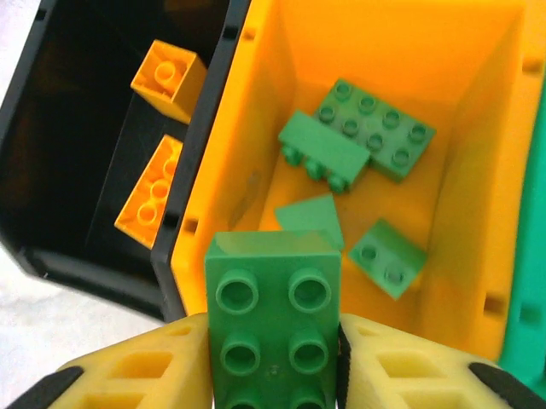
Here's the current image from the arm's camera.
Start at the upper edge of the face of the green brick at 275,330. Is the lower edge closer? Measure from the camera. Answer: No
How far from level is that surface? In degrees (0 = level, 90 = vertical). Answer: 23°
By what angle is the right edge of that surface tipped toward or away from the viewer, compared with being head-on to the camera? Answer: Away from the viewer by 1°
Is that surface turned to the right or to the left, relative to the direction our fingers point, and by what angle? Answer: To the right by 1°
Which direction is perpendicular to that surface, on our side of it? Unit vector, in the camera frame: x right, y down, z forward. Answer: (0.01, 0.14, -0.99)
